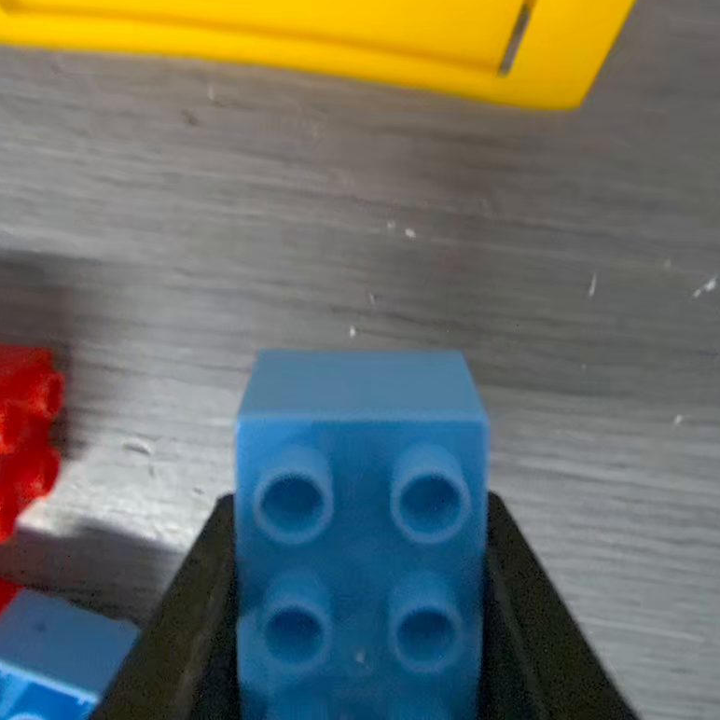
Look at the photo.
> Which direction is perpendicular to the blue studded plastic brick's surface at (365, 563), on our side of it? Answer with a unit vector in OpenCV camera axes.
x=-0.03, y=0.27, z=-0.96
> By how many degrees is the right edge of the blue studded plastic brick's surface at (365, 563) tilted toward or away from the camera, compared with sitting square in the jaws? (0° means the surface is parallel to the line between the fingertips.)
0 degrees
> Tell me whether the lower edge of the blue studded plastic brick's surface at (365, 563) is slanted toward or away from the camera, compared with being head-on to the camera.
away from the camera
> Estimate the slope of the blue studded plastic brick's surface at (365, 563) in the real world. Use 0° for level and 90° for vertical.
1 degree
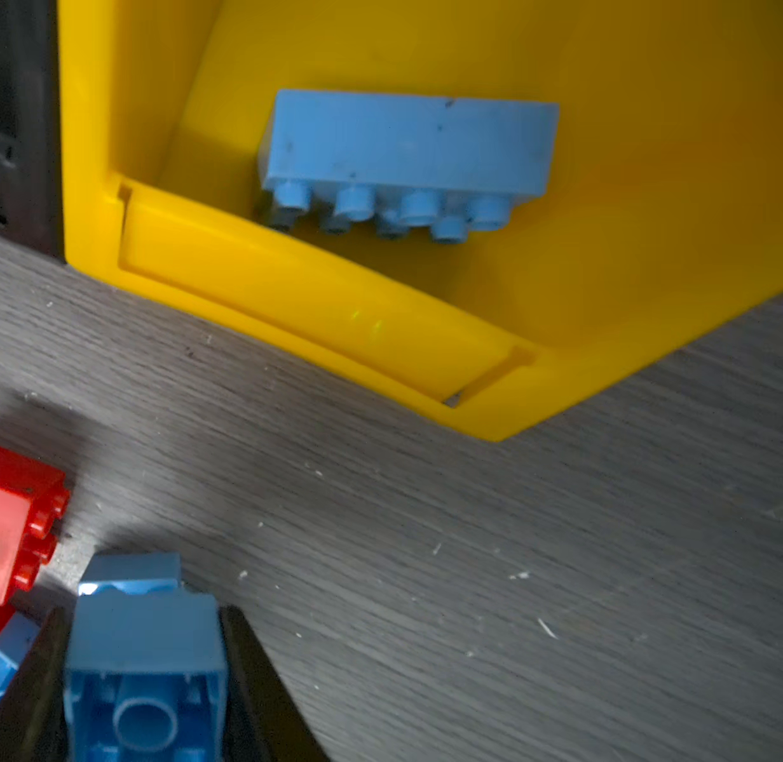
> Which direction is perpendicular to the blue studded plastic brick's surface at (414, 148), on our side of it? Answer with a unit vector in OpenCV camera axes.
x=0.40, y=0.11, z=-0.91
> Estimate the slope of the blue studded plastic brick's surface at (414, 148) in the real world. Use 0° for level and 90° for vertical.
4 degrees
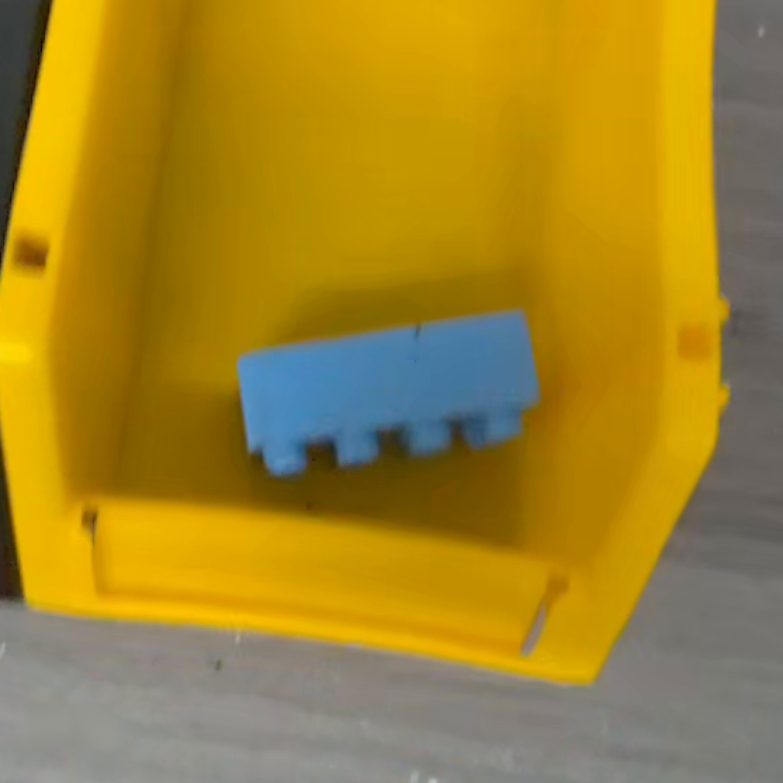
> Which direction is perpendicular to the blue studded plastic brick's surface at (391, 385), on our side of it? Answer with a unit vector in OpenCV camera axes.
x=0.13, y=-0.15, z=-0.98
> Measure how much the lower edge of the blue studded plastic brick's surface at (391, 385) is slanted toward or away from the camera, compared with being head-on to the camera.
9 degrees toward the camera
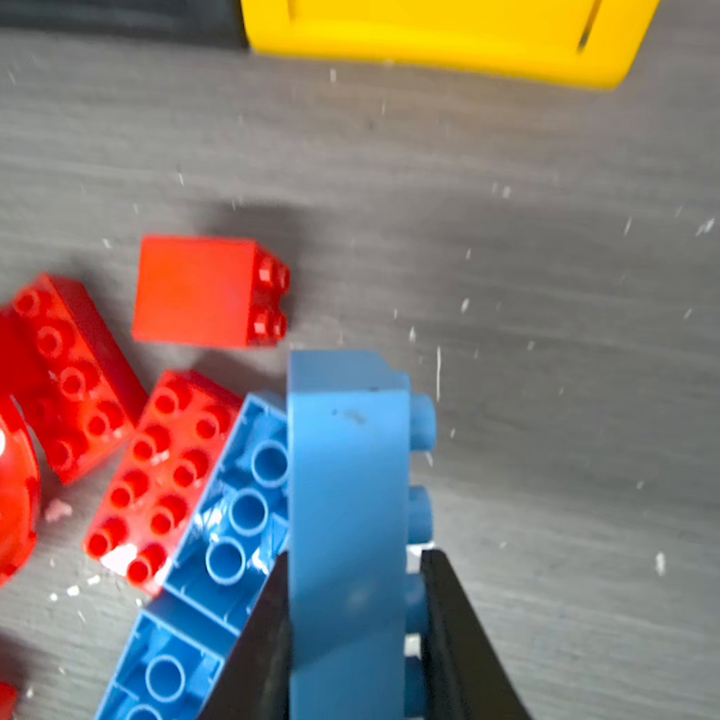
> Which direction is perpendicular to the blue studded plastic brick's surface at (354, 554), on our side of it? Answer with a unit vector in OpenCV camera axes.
x=0.09, y=0.21, z=-0.97
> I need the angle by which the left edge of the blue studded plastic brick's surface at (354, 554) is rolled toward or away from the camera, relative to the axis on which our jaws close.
7 degrees toward the camera
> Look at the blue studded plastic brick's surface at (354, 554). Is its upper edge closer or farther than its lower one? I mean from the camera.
closer
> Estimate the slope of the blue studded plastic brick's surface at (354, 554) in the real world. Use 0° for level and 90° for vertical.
17 degrees
